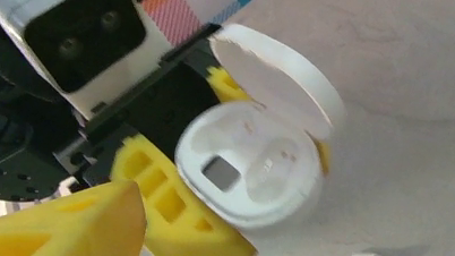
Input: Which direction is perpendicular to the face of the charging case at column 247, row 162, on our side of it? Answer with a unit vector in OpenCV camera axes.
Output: [-0.36, -0.60, -0.72]
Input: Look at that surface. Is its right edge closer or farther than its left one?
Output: Closer
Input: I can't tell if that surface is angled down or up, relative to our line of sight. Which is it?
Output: Up
